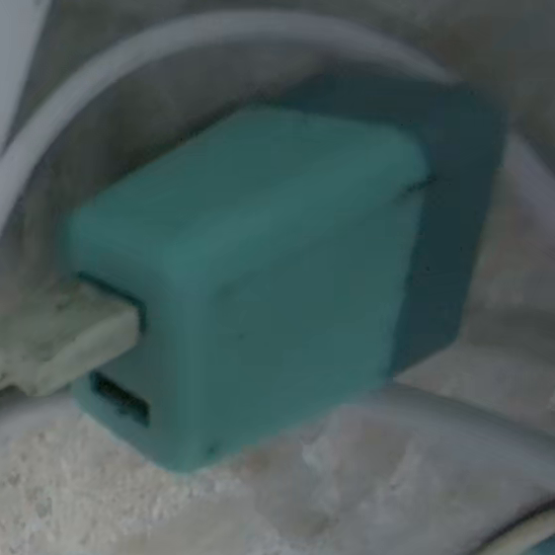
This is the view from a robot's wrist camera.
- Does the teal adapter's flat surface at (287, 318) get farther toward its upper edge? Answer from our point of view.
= no
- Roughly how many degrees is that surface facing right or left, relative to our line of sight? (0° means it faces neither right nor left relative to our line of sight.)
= 48 degrees right
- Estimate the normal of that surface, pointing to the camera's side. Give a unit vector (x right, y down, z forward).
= x=0.71, y=0.27, z=-0.65
